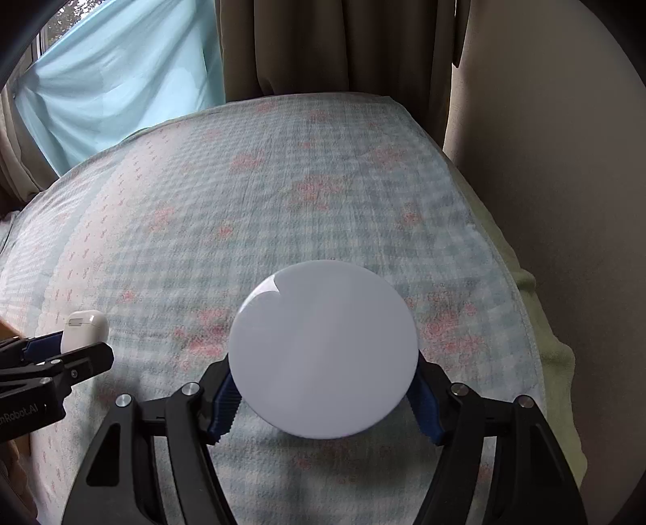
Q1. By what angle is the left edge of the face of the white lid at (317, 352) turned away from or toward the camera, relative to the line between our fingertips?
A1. 1 degree away from the camera

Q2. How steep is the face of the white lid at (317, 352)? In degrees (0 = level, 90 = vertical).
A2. 5 degrees

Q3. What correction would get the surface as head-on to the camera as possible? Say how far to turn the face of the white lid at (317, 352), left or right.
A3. turn it 3 degrees right

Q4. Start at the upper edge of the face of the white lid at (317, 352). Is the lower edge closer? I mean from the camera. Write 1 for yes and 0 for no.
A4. 1

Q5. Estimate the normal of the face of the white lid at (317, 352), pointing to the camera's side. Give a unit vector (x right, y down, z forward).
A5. [-0.02, -0.51, -0.86]

